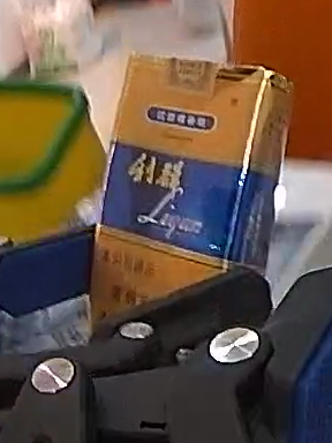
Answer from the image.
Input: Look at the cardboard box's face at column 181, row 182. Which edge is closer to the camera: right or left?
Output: right
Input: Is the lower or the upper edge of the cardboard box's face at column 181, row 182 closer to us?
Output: lower
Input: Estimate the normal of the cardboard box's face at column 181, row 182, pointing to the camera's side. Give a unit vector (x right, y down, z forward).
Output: [-0.62, -0.15, -0.77]
